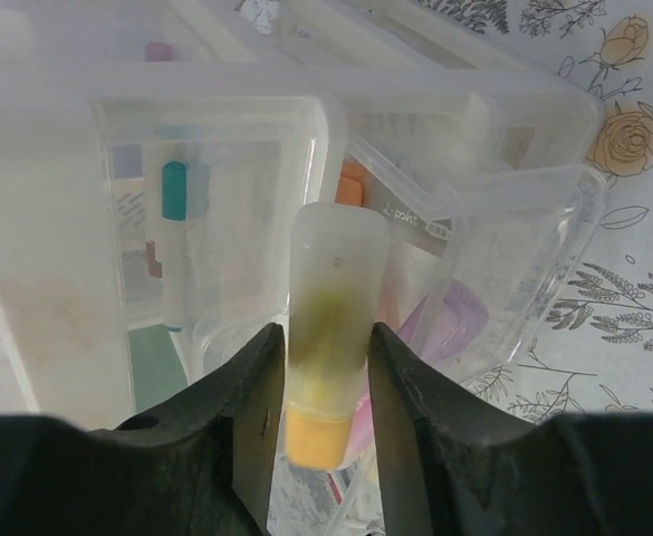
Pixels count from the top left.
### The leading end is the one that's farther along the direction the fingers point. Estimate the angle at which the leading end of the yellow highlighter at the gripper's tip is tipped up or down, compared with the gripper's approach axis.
72° up.

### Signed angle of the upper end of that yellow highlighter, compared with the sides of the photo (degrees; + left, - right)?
-7

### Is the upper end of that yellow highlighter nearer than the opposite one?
Yes.

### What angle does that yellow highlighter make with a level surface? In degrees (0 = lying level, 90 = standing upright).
1°.

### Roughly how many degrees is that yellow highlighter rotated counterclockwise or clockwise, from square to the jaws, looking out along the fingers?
6° clockwise.

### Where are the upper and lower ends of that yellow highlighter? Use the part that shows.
(345, 204) and (314, 468)

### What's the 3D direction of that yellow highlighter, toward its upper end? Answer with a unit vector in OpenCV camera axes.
[0.09, -0.85, -0.52]

